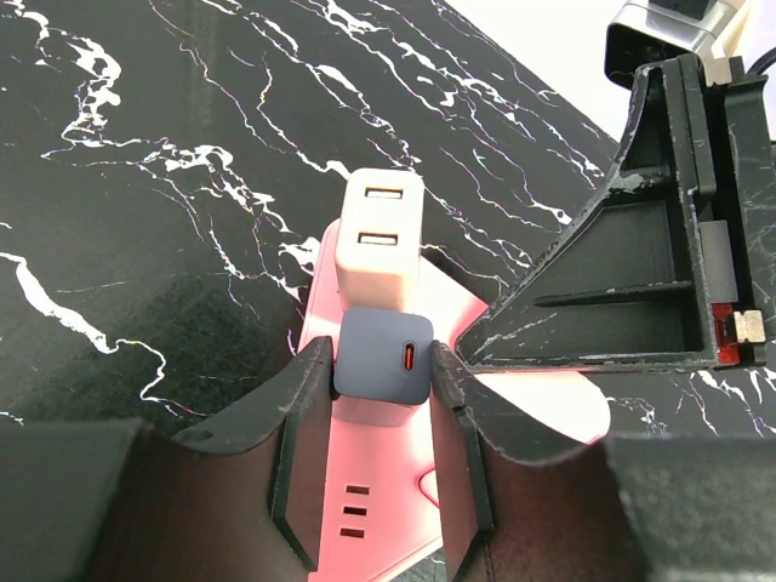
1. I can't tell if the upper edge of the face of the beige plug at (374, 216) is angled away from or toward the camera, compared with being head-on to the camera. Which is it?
away
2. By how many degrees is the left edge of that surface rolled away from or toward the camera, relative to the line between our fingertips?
1° toward
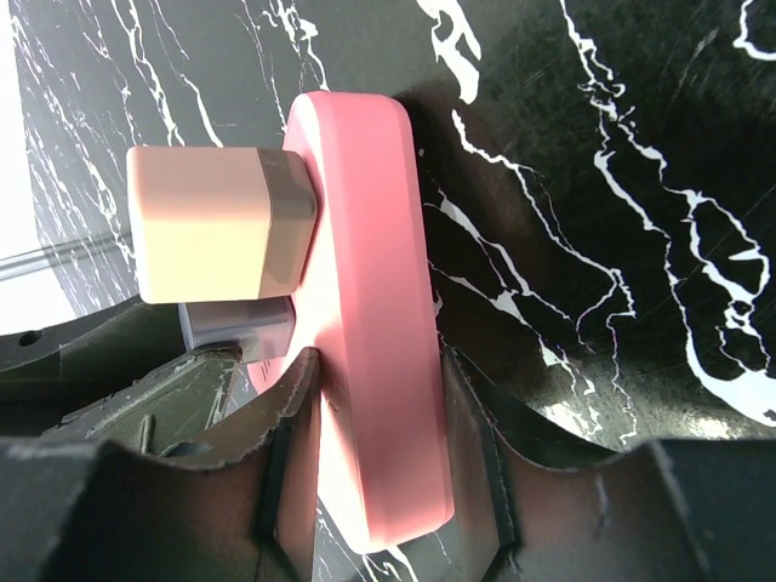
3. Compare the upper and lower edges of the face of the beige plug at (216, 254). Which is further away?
lower
